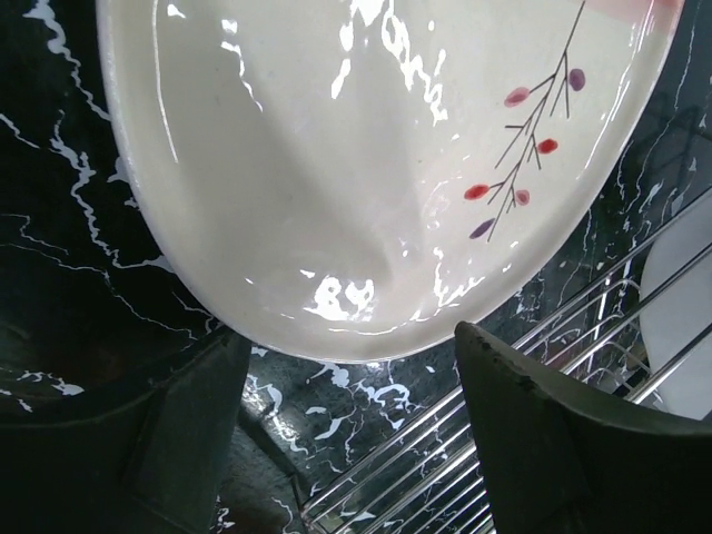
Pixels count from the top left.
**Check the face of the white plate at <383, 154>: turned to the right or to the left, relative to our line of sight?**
to the right

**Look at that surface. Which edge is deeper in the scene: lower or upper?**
the lower edge

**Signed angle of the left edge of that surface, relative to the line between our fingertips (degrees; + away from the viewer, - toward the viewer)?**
-33

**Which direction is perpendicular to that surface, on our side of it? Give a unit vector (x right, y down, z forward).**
[0.53, 0.49, -0.69]

